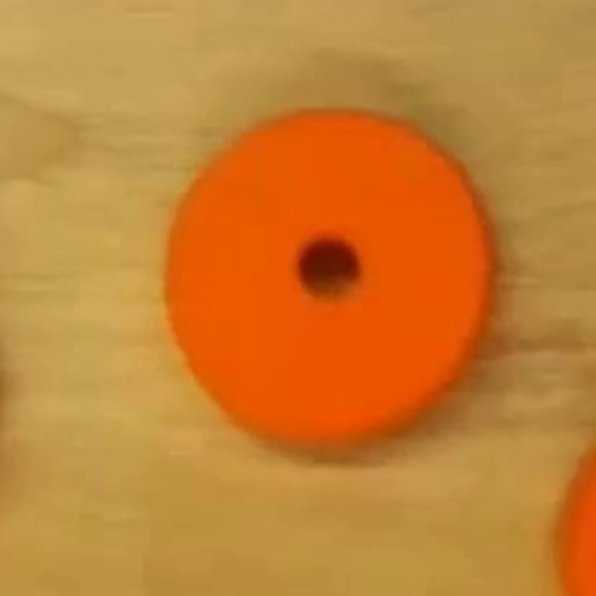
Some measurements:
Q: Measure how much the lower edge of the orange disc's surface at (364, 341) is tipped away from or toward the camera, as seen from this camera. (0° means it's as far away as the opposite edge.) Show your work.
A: Normal (right, down, forward): [-0.02, -0.08, -1.00]
Result: 3 degrees toward the camera.
